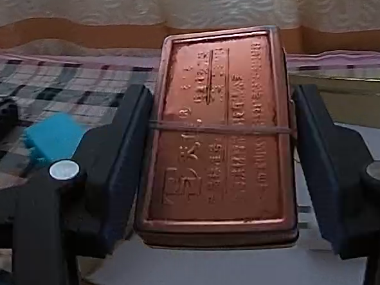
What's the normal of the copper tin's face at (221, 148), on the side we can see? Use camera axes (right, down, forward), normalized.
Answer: [-0.16, -0.52, -0.84]
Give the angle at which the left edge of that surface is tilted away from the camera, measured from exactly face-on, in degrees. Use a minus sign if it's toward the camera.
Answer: 7
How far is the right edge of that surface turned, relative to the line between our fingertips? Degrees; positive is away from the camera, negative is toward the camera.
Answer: -6
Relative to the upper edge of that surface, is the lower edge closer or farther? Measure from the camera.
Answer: closer
